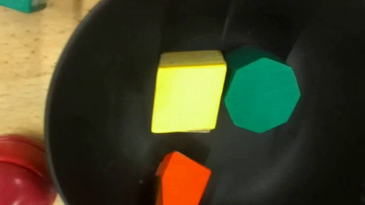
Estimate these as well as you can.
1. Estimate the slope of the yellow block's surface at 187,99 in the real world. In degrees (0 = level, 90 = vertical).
3 degrees
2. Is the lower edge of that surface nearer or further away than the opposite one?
further away
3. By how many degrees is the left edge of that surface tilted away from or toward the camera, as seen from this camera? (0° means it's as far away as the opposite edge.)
0 degrees
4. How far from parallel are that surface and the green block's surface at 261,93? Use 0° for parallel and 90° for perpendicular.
2 degrees
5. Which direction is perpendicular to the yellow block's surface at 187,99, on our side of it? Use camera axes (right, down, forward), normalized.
x=-0.01, y=0.37, z=-0.93
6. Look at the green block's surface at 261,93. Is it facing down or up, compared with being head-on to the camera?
down
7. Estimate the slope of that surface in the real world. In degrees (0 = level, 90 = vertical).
5 degrees
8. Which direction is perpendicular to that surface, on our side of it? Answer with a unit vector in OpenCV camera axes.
x=-0.03, y=0.39, z=-0.92
